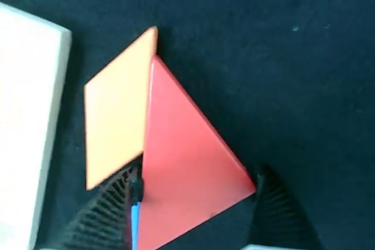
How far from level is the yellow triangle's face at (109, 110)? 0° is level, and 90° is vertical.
13 deg
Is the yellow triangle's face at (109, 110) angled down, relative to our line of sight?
yes
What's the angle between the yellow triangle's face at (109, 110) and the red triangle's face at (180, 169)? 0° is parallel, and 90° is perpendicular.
9 deg
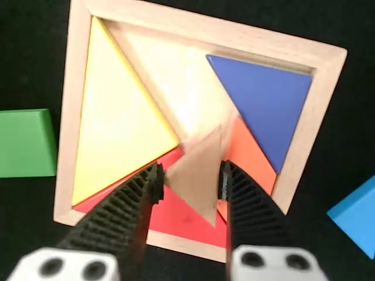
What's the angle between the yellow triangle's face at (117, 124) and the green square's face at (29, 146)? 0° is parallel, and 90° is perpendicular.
1 deg
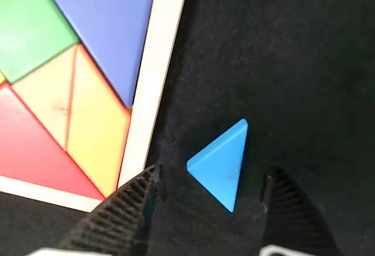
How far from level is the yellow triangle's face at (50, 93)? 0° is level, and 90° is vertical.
2 deg
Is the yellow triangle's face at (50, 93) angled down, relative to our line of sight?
yes
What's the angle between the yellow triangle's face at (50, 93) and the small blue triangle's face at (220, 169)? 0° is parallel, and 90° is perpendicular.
2 deg
